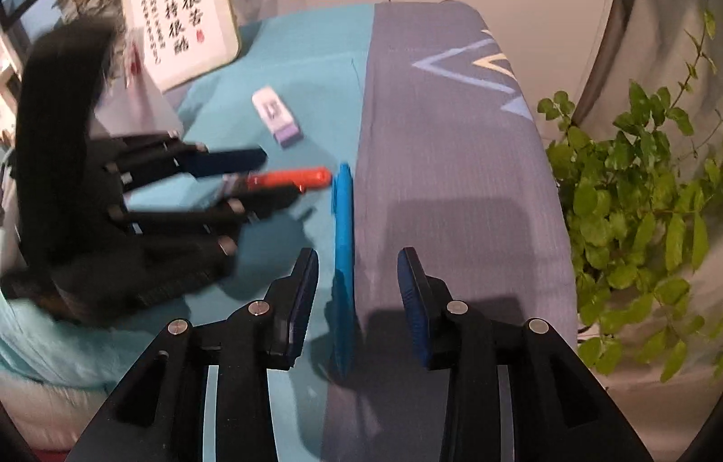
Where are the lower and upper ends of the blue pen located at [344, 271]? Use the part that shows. [344, 378] and [344, 163]
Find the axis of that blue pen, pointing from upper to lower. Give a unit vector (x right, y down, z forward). [0.02, 0.92, -0.40]
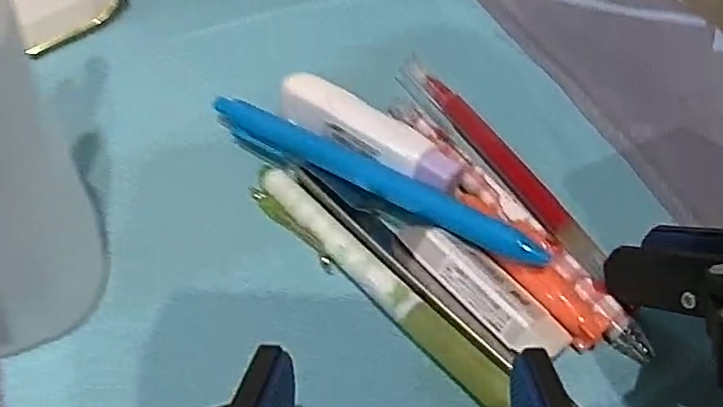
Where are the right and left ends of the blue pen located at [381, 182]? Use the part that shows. [549, 260] and [212, 106]
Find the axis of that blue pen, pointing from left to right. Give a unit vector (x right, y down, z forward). [0.82, 0.39, -0.42]
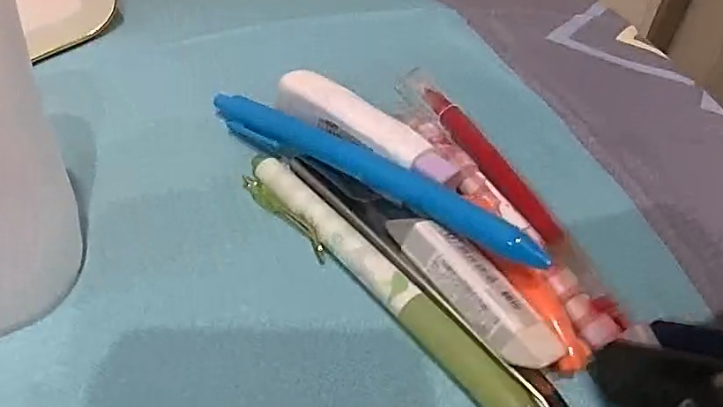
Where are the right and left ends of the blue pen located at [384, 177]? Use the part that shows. [550, 264] and [212, 102]
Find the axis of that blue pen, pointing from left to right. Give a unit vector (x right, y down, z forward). [0.78, 0.41, -0.47]
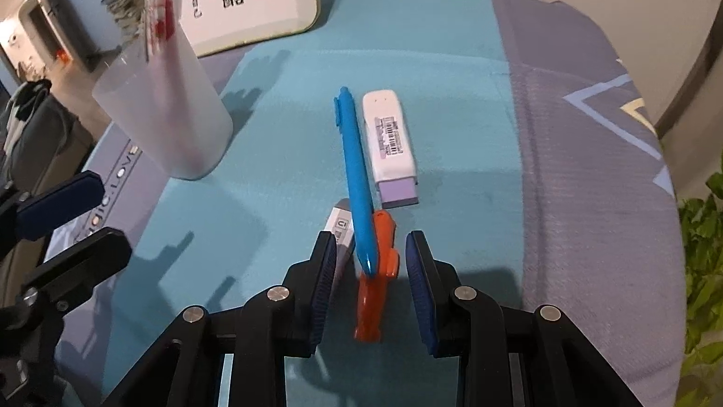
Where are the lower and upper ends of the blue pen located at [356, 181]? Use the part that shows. [372, 276] and [342, 87]
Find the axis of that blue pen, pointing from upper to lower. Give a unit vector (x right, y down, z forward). [0.13, 0.83, -0.53]
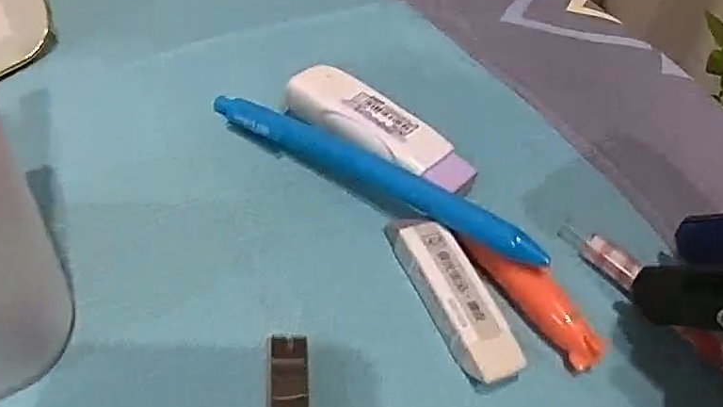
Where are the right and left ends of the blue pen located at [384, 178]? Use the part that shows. [549, 264] and [214, 103]
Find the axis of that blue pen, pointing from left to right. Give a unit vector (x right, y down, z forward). [0.79, 0.40, -0.46]
